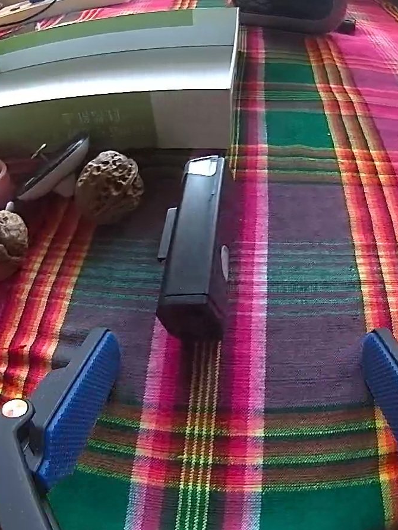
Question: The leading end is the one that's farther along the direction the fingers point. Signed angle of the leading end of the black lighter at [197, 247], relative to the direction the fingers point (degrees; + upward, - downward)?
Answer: 39

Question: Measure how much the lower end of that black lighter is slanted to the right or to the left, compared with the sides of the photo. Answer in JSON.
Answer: {"direction": "left", "degrees": 4}

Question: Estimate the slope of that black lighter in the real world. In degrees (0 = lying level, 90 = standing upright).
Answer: 3°

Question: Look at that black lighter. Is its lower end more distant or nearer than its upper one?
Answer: nearer

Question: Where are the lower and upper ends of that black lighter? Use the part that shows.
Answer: [191, 340] and [205, 155]

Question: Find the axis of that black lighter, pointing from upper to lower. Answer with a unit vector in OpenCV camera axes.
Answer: [-0.06, 0.85, -0.52]

